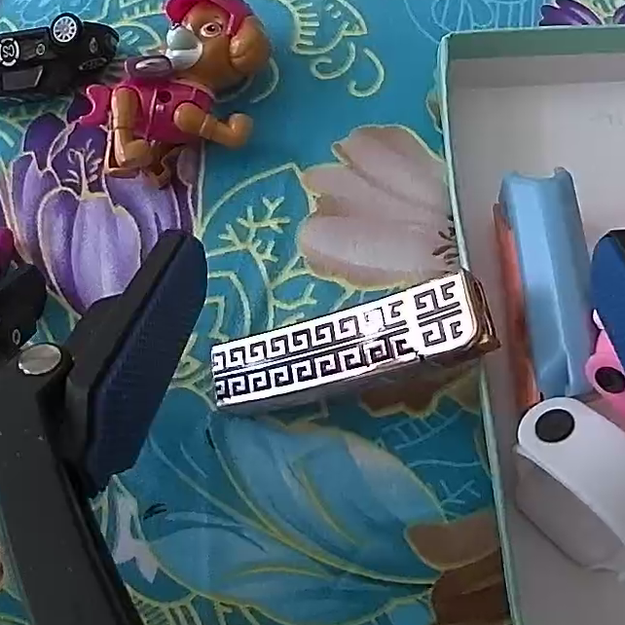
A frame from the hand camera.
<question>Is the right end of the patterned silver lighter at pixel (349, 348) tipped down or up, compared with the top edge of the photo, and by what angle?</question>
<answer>Up by 17 degrees</answer>
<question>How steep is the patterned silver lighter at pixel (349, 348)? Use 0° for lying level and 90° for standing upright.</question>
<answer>27 degrees</answer>
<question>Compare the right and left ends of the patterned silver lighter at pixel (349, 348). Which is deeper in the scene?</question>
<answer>Left</answer>
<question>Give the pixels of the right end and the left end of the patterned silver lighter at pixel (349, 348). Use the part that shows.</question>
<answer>(486, 301) and (208, 385)</answer>
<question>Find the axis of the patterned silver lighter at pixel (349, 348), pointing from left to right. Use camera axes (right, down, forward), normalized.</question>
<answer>x=0.84, y=-0.29, z=-0.45</answer>
